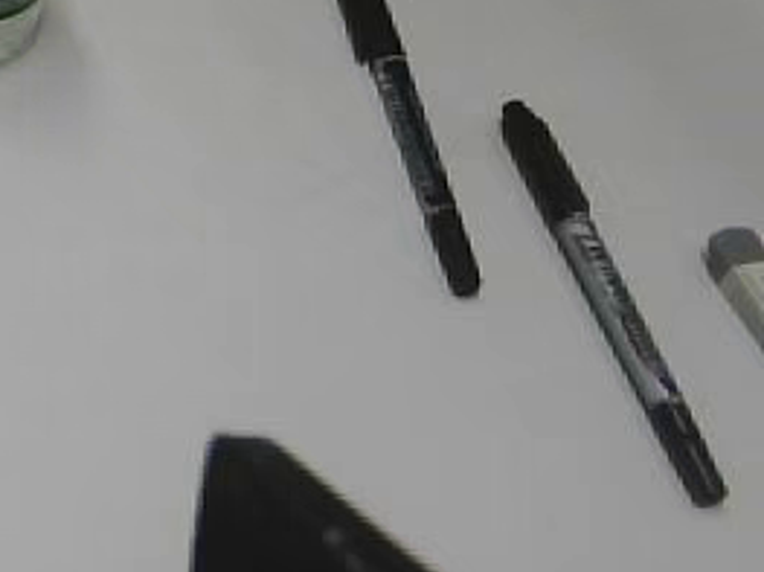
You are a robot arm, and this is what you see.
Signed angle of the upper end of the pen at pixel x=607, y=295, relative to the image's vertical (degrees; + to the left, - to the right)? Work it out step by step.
Ends: upper x=510, y=102; lower x=712, y=504
Result: 27

